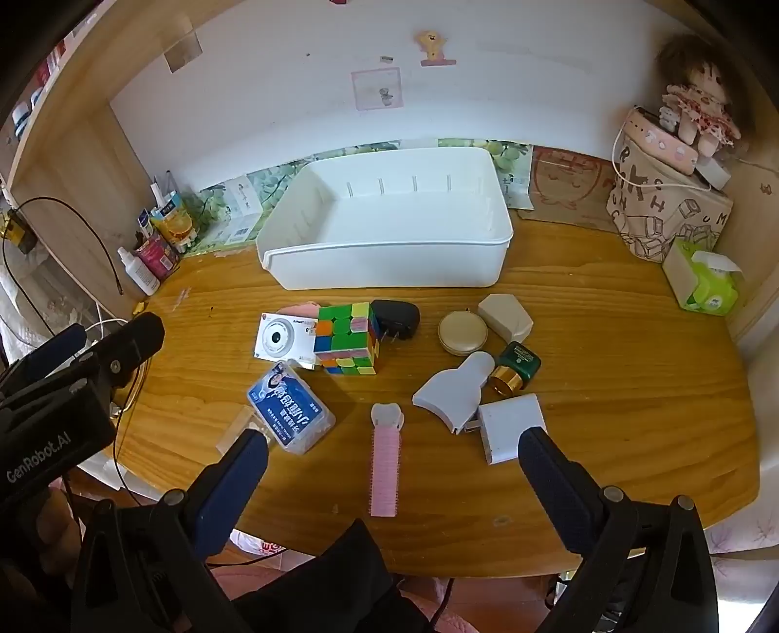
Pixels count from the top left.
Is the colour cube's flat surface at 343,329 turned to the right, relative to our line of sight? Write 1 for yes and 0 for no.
0
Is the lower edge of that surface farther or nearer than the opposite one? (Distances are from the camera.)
nearer
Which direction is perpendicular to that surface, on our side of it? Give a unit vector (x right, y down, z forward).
[-0.16, -0.57, -0.81]
